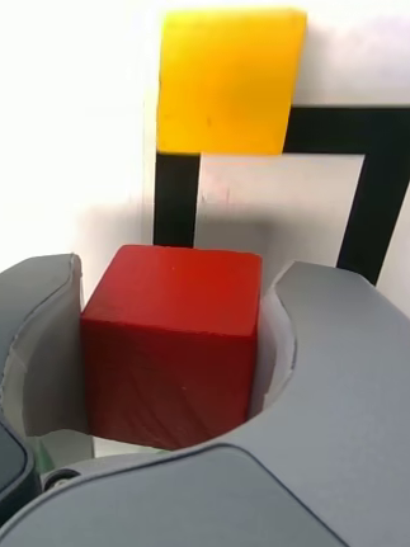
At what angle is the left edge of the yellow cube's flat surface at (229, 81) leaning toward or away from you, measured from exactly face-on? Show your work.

Normal (right, down, forward): [-0.01, 0.49, -0.87]
Result: 2° toward

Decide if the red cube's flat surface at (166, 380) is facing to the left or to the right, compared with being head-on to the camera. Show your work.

Normal (right, down, forward): [-0.10, 0.39, -0.91]
Result: Left

